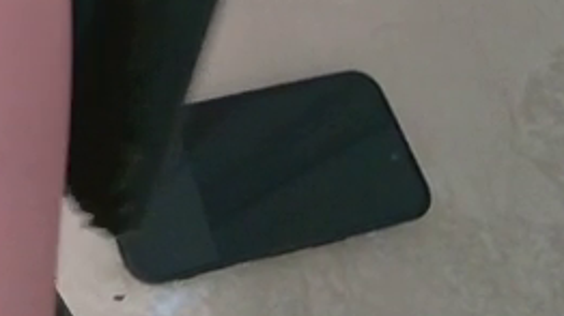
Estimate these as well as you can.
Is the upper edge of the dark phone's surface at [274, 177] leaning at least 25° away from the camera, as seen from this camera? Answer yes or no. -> no
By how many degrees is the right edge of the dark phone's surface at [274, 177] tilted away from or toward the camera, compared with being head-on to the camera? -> 26° away
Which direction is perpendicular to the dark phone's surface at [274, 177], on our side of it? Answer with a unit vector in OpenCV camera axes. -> x=0.44, y=-0.26, z=-0.86
